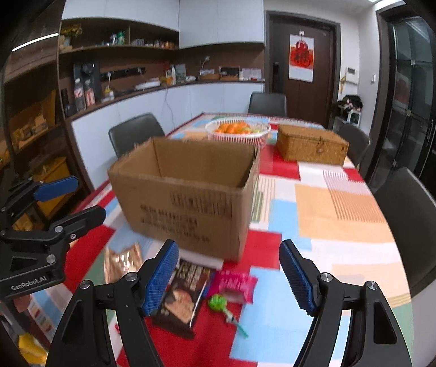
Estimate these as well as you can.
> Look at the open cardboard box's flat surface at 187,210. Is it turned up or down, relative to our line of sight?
down
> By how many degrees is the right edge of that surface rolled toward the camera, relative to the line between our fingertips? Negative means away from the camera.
16
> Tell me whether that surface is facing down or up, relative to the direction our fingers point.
down
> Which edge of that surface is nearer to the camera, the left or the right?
right
